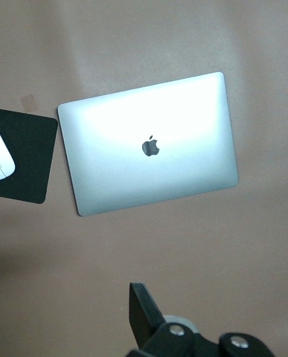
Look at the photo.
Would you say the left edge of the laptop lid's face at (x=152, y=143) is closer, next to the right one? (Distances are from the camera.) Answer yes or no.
Yes
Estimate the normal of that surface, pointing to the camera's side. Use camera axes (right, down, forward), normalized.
(0.25, 0.10, -0.96)
